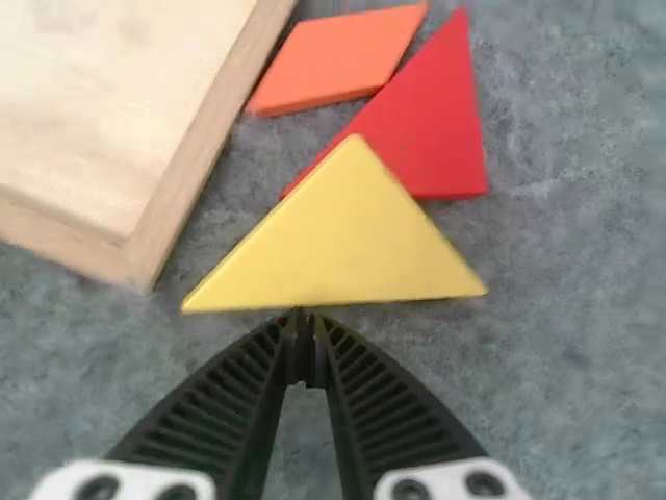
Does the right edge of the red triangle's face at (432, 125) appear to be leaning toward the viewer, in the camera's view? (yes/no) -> No.
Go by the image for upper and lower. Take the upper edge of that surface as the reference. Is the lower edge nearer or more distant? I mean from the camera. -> Nearer.
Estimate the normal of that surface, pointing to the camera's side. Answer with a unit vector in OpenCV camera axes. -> (0.21, -0.13, -0.97)
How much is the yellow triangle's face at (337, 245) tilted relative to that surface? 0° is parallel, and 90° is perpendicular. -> 13 deg.
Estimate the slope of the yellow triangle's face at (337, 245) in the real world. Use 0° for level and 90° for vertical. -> 12 deg.
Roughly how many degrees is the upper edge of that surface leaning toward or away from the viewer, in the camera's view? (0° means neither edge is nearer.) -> 5 deg toward the viewer.
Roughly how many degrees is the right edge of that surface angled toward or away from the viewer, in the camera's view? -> 12 deg away from the viewer.
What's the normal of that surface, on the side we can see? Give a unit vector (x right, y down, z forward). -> (0.19, 0.10, -0.98)
